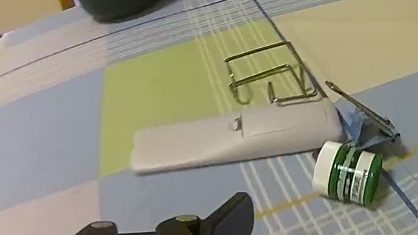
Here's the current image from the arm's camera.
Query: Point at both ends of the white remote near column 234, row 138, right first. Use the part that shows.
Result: column 341, row 119 and column 128, row 155
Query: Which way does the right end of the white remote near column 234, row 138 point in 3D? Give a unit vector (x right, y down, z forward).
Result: x=0.95, y=-0.17, z=-0.27
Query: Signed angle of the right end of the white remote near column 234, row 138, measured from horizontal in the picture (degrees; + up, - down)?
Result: 10
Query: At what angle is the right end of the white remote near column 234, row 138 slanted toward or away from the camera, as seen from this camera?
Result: 13° toward the camera
